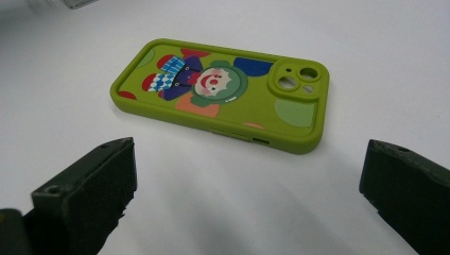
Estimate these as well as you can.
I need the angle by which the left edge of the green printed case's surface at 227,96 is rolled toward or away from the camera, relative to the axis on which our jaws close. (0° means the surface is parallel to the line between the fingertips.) 5° away.
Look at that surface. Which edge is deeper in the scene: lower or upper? Upper.
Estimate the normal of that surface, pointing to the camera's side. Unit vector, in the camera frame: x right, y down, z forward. [-0.08, -0.57, -0.82]
